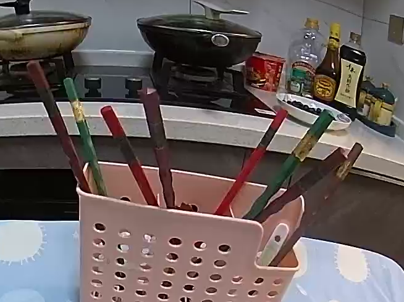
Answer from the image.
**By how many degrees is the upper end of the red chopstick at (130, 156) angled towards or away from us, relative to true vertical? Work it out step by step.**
Ends: upper (104, 106); lower (154, 207)
Axis, lower to upper (right, down, forward): (-0.26, -0.82, -0.50)
Up: (0.16, -0.92, -0.35)
Result: towards by 8°

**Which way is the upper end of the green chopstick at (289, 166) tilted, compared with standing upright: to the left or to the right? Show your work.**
Ends: upper (329, 112); lower (246, 220)
Axis, lower to upper (right, down, forward): (0.51, -0.79, -0.34)
Up: (0.16, -0.92, -0.35)
Result: right

